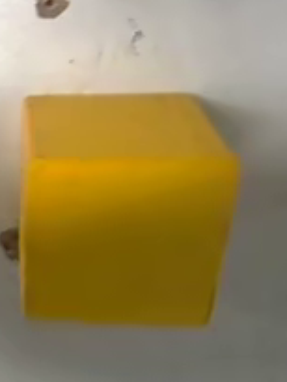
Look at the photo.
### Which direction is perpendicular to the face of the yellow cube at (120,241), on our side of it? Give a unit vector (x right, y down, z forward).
(0.12, 0.42, -0.90)

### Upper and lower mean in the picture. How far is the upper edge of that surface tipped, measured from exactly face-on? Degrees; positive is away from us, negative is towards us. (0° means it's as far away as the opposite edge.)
-29

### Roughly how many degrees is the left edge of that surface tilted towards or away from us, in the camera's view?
towards by 6 degrees

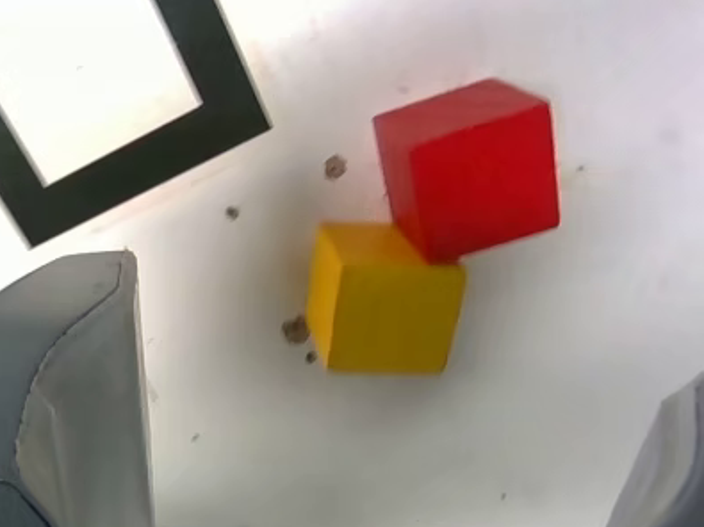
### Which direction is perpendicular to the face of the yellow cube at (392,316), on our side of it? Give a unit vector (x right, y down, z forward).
(0.25, 0.38, -0.89)

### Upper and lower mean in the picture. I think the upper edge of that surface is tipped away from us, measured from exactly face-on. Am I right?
nope

